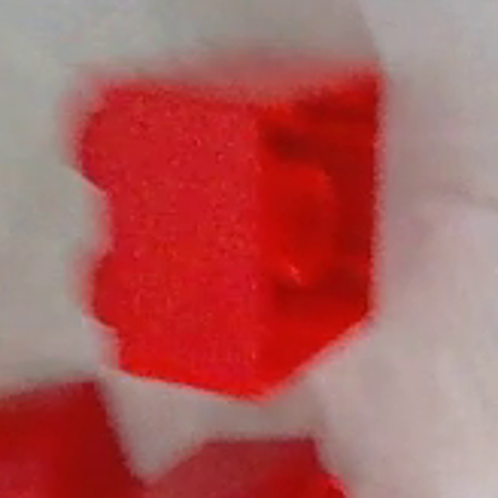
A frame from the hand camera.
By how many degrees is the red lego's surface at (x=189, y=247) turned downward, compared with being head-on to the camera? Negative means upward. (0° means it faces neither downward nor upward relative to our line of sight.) 17
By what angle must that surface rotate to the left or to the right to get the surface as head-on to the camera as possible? turn it 31° to the right
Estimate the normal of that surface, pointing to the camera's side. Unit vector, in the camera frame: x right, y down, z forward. [-0.47, 0.25, -0.85]
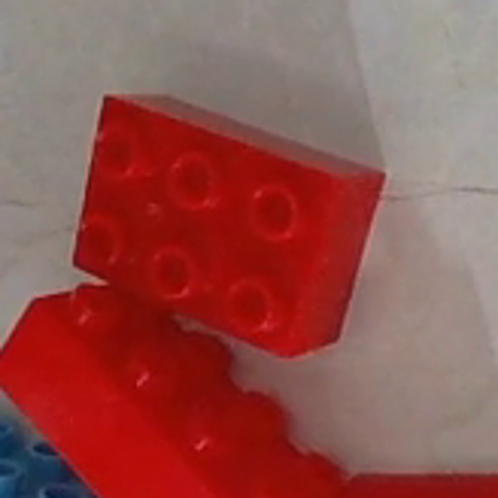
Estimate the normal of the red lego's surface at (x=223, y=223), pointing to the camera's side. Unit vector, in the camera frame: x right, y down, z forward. [-0.47, 0.03, -0.88]
